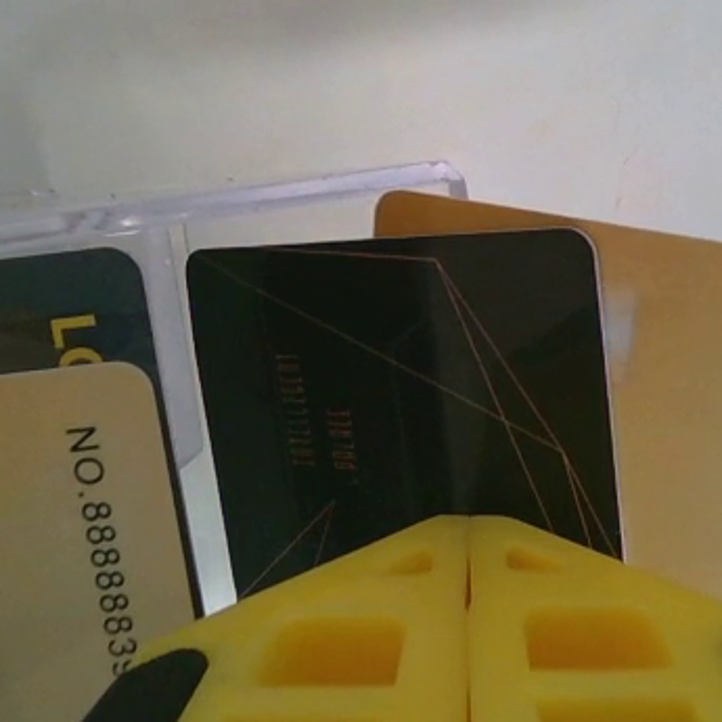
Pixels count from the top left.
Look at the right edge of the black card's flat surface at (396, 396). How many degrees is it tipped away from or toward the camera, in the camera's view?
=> 20 degrees toward.
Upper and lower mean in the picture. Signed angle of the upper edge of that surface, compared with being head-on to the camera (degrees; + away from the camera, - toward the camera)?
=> -20
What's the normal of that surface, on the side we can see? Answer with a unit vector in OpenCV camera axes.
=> (-0.37, 0.28, -0.89)
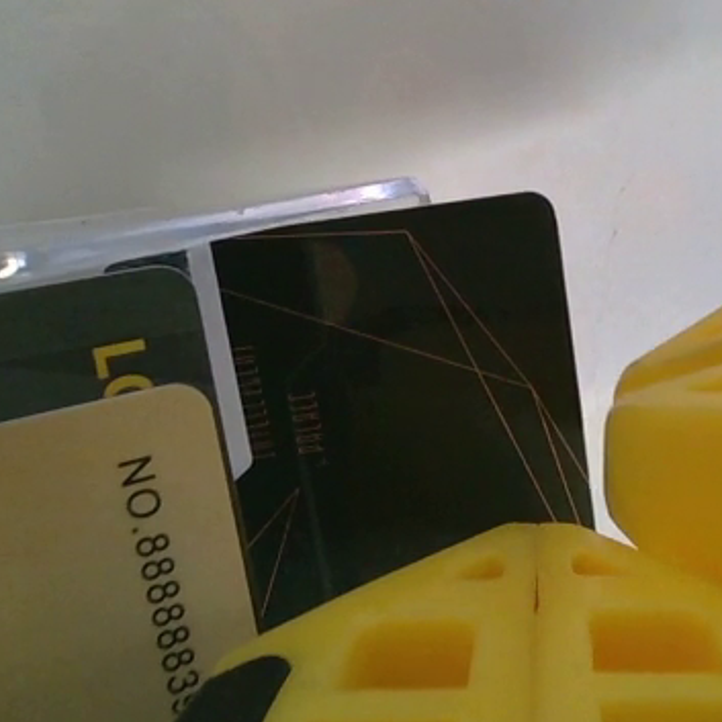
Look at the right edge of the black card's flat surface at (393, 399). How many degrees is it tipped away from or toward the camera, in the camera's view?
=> 9 degrees toward.
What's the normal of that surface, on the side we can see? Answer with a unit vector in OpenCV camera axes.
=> (-0.19, 0.23, -0.95)
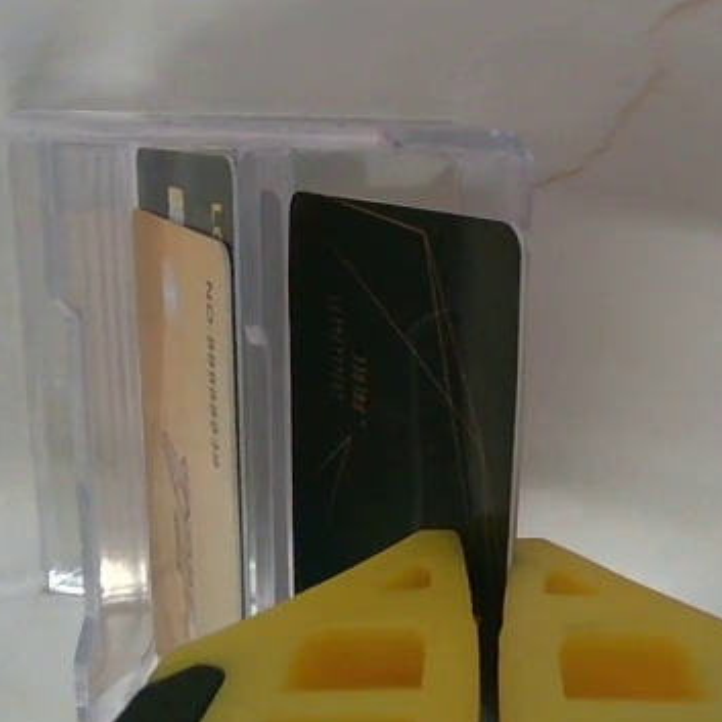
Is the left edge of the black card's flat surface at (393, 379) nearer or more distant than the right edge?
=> More distant.
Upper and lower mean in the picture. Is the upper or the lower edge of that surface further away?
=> Lower.
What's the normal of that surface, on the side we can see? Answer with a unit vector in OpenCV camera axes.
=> (-0.73, 0.16, -0.66)
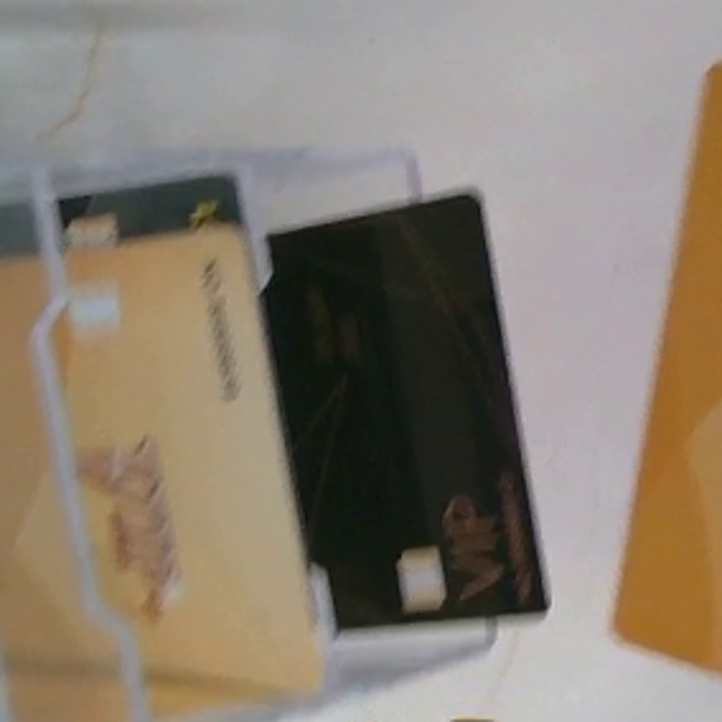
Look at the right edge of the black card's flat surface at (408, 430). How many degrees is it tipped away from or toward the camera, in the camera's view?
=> 32 degrees toward.
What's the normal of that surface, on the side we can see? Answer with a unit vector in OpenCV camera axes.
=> (-0.57, 0.05, -0.82)
